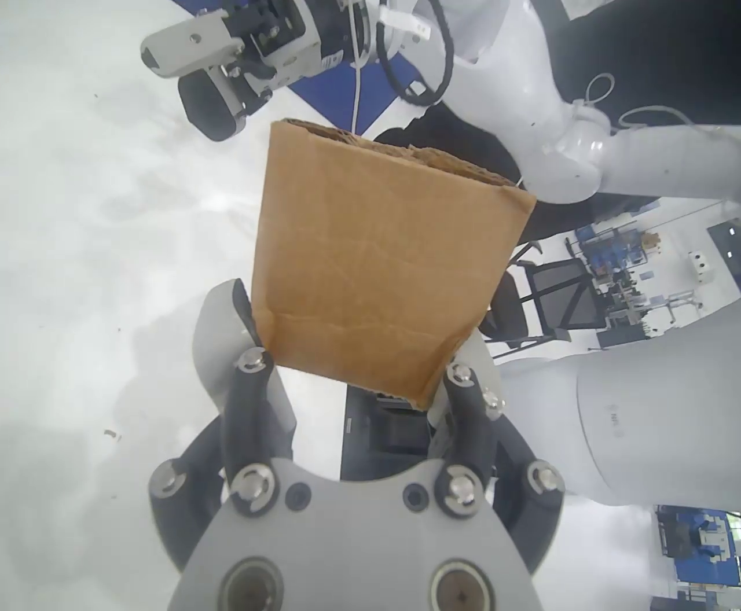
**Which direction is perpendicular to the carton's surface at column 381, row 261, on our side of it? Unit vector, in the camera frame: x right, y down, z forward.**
x=-0.01, y=0.35, z=-0.94

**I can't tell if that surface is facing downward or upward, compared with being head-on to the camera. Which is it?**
Downward.

